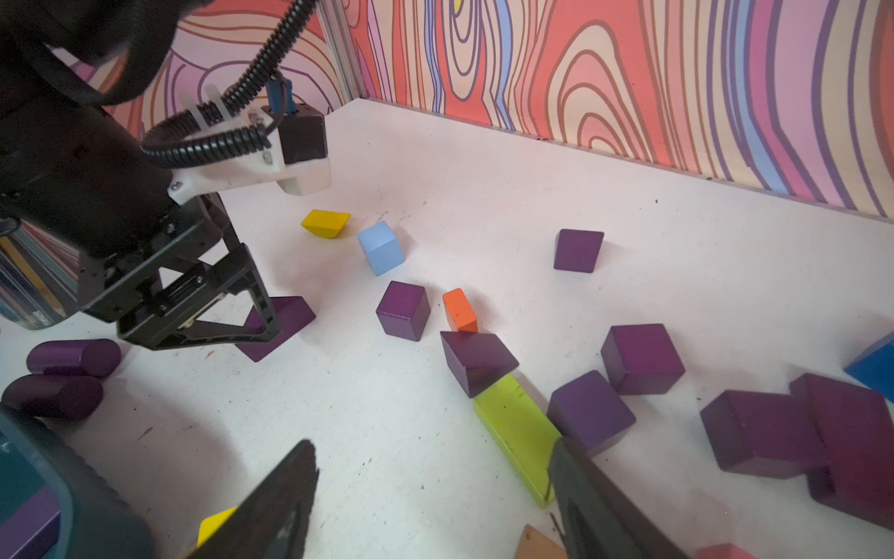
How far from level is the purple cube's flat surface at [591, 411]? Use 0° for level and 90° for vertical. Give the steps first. Normal (right, down, forward): x=-0.13, y=-0.59, z=-0.79
Up: x=-0.13, y=-0.65, z=-0.74
Result: 4 degrees
